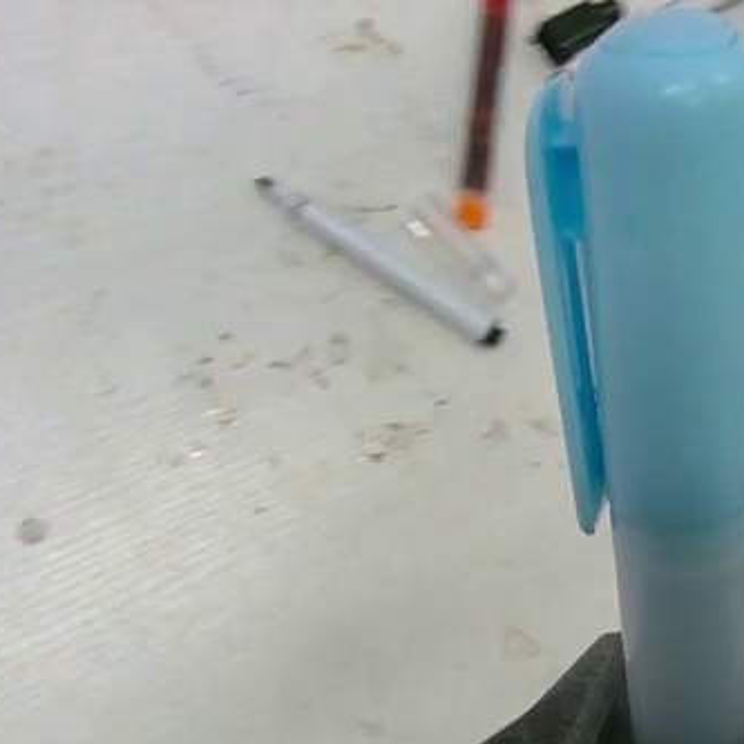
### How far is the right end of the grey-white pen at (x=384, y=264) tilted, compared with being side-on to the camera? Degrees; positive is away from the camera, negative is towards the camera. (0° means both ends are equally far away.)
-6

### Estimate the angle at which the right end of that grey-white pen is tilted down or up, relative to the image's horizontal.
down by 33 degrees

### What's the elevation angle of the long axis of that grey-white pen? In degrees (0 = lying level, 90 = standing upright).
1 degree

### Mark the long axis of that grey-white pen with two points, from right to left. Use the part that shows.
(x=500, y=340) and (x=255, y=181)

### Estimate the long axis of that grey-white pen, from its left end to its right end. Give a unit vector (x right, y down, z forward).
[0.85, 0.53, -0.06]

